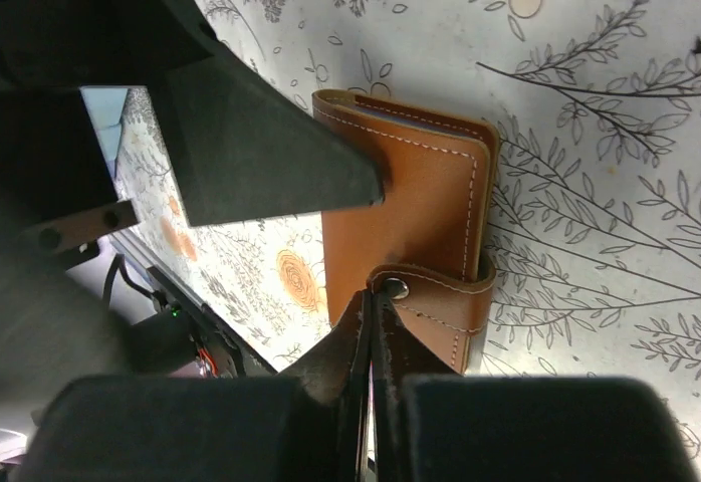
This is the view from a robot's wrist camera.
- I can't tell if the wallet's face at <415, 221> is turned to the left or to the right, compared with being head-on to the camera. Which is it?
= left
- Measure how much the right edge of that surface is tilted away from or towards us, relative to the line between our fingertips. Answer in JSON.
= {"direction": "towards", "degrees": 38}
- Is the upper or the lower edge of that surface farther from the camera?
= lower
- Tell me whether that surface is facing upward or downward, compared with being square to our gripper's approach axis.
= up
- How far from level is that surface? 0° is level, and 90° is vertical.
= 7 degrees
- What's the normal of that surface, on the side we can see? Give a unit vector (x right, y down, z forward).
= x=-0.66, y=0.39, z=-0.65
